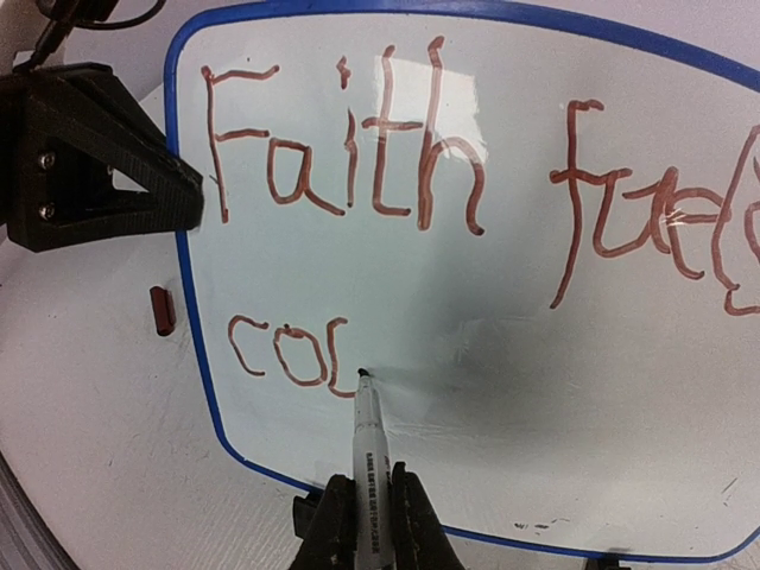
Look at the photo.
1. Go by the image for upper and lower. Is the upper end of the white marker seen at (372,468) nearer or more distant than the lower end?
more distant
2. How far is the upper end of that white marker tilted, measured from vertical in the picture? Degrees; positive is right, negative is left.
-4
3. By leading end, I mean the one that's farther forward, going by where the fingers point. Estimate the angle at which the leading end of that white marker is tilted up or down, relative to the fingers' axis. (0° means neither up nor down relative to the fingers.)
down by 4 degrees
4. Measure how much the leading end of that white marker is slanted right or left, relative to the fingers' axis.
left by 2 degrees
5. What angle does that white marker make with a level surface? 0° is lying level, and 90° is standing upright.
35 degrees
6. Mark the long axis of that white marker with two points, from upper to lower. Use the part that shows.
(365,368) and (378,569)
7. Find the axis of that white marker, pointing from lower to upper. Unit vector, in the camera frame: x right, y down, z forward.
(-0.06, -0.37, 0.93)
